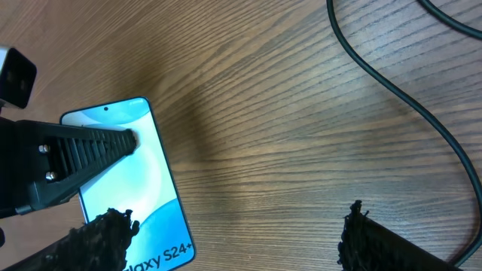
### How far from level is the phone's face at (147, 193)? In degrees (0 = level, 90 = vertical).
48 degrees

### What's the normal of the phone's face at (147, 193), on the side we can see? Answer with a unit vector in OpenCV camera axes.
x=0.26, y=-0.16, z=-0.95

